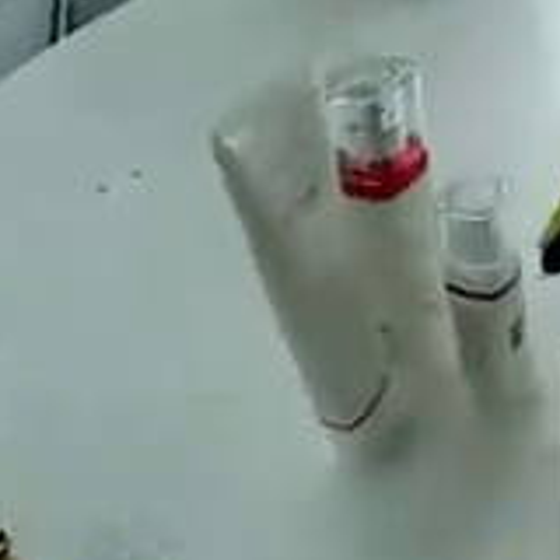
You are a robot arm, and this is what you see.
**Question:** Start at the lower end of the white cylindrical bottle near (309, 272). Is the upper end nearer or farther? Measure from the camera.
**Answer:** Nearer

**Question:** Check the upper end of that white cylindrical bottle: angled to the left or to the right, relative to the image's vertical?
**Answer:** Left

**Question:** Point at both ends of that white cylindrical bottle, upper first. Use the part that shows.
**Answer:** (256, 91) and (375, 450)

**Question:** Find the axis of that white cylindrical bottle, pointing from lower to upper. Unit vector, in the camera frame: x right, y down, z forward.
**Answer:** [-0.30, -0.77, -0.56]

